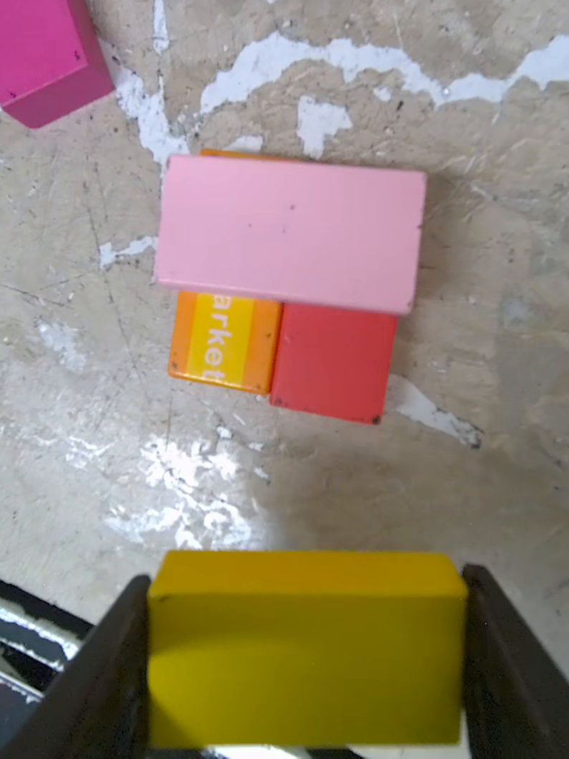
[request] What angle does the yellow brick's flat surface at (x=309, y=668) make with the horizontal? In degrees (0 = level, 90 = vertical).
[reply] 11°
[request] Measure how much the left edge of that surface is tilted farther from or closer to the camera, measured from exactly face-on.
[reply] closer by 5°
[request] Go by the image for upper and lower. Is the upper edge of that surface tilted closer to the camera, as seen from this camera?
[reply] yes
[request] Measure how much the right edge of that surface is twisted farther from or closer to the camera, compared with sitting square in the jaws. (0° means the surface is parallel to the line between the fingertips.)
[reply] farther by 3°
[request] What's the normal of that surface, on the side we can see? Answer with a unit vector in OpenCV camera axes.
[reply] [0.03, 0.14, -0.99]
